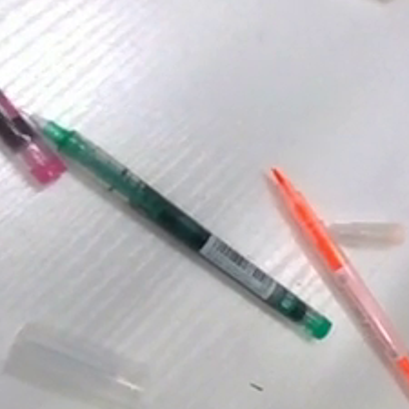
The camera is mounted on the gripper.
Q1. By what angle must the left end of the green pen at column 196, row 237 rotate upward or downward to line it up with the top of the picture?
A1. turn it 37 deg downward

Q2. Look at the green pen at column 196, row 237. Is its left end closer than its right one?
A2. yep

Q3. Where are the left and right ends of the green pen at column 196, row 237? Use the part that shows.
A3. column 36, row 118 and column 326, row 333

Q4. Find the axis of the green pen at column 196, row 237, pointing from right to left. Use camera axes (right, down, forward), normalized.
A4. x=-0.78, y=-0.61, z=-0.13

